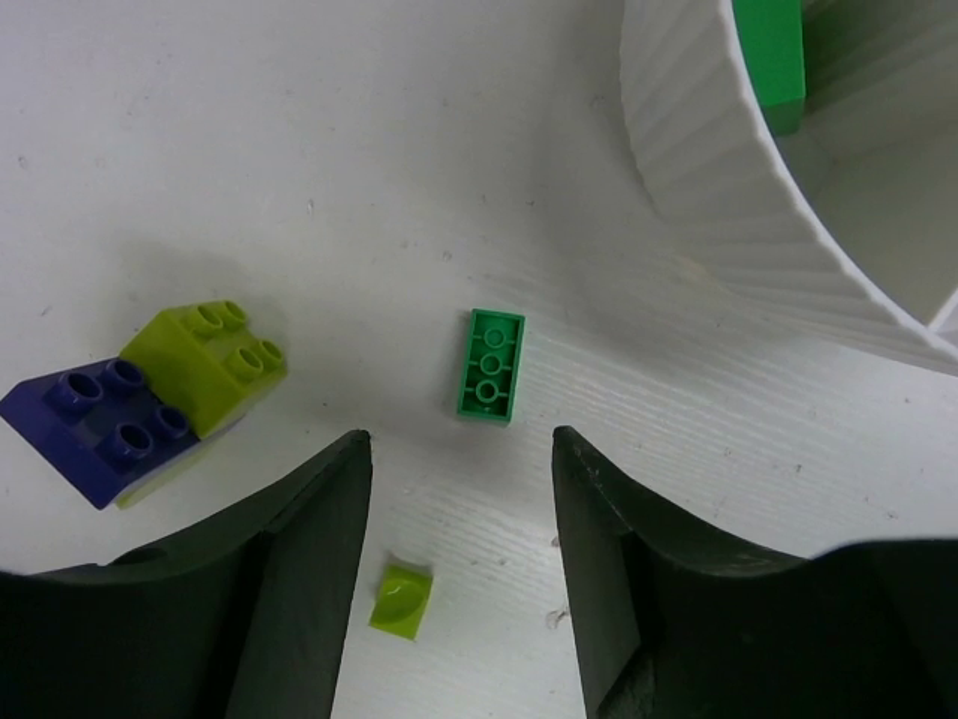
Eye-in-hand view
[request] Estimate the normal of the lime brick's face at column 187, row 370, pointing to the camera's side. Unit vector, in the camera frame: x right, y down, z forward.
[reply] x=0.07, y=0.09, z=-0.99
